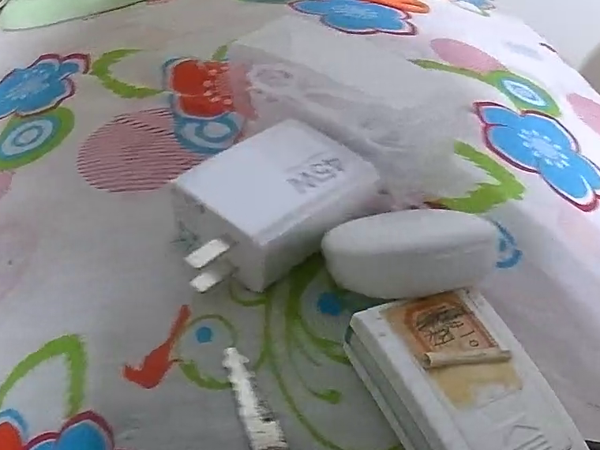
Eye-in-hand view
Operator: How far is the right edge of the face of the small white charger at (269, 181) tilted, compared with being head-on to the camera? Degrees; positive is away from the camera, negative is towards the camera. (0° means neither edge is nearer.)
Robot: 2
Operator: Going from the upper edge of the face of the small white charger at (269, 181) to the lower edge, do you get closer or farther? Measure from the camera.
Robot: closer
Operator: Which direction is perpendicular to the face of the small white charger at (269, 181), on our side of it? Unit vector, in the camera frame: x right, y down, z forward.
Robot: x=0.08, y=-0.68, z=-0.73
